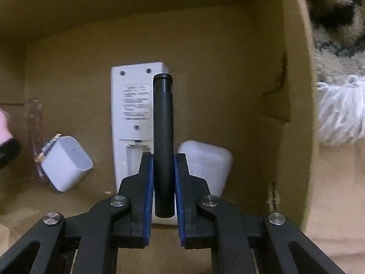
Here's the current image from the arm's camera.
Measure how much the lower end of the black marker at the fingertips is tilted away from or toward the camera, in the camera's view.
toward by 6°
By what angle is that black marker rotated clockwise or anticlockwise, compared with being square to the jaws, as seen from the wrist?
anticlockwise by 1°
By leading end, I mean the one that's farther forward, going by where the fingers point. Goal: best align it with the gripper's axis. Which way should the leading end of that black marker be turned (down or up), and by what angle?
turn it down by 59°
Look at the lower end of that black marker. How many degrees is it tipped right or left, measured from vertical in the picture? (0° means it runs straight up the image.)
right by 1°
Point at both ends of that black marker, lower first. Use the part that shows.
(164, 218) and (162, 73)
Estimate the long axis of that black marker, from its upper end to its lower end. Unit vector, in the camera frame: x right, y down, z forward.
(0.03, 0.99, -0.13)
